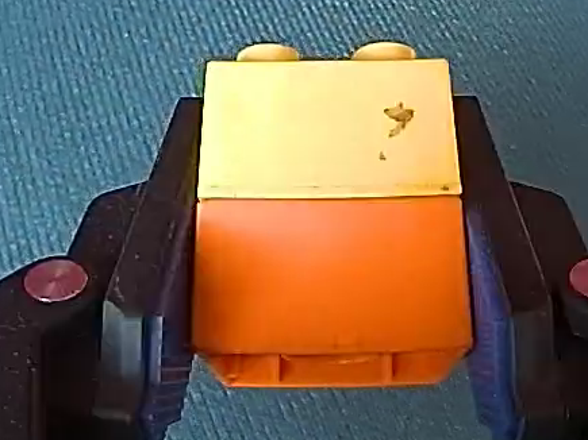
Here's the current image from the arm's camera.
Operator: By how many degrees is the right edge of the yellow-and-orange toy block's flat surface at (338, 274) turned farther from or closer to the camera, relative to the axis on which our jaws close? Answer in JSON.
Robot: {"direction": "farther", "degrees": 1}
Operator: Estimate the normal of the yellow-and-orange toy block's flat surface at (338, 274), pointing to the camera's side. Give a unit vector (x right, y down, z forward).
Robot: [-0.02, -0.04, -1.00]
